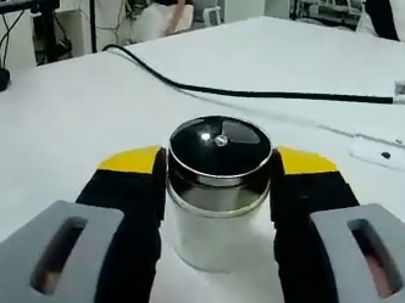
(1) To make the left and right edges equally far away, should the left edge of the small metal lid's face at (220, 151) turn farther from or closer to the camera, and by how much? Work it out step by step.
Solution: Normal (right, down, forward): x=0.03, y=-0.67, z=-0.74
Result: Turn it farther from the camera by 6°.
